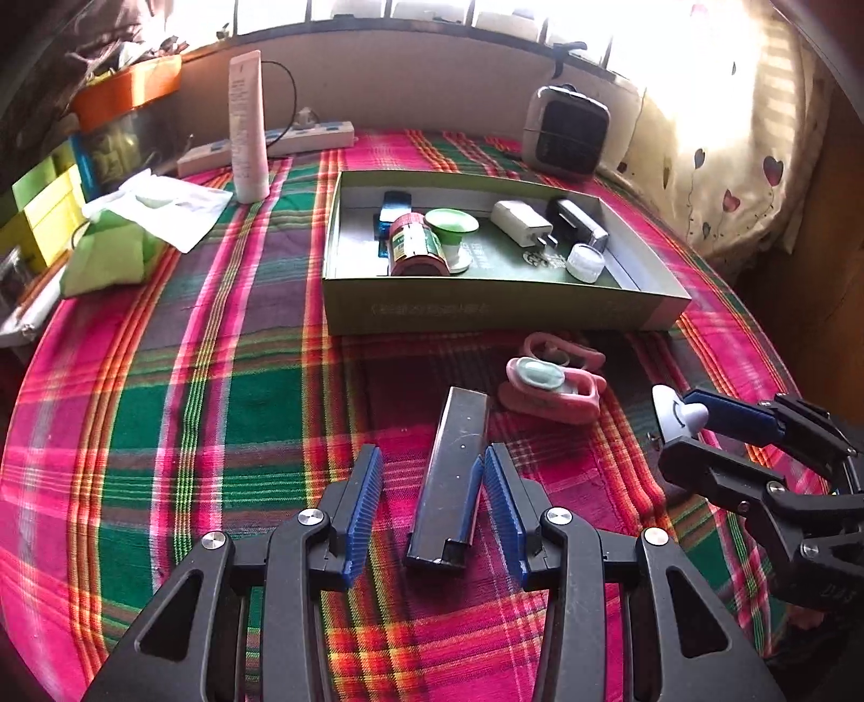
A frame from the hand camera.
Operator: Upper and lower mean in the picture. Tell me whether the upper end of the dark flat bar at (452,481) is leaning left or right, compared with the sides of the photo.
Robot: right
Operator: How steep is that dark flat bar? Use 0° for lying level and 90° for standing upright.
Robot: 1°
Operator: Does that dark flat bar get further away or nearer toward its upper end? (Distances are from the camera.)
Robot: further away
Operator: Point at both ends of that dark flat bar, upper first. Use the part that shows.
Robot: (467,389) and (435,572)
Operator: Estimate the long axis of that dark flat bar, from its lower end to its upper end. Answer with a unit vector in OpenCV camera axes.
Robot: [0.19, -0.73, 0.66]
